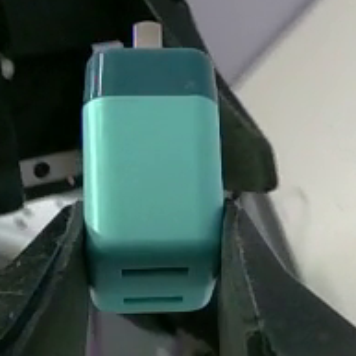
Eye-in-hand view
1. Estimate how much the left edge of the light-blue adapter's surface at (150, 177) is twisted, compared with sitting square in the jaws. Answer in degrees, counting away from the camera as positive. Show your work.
Normal (right, down, forward): [0.09, -0.32, -0.94]
Line between the fingertips: [1.00, 0.00, -0.02]
Result: -6
